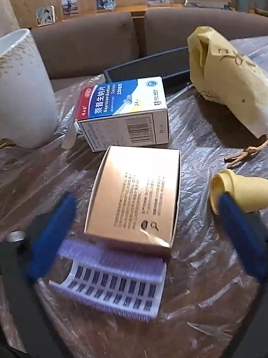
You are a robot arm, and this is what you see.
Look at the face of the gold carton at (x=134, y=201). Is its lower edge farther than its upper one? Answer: No.
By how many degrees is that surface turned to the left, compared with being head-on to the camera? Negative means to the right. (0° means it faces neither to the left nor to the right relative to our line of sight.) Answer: 8
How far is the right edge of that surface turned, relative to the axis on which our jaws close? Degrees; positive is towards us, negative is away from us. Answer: 6
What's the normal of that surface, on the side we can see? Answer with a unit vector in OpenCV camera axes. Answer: [-0.13, -0.45, -0.88]
